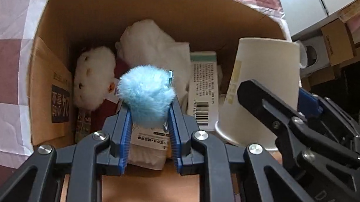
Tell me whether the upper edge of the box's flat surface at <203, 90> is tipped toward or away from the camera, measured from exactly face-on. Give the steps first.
Normal (right, down, forward): x=0.00, y=-0.31, z=-0.95
Result: Away from the camera
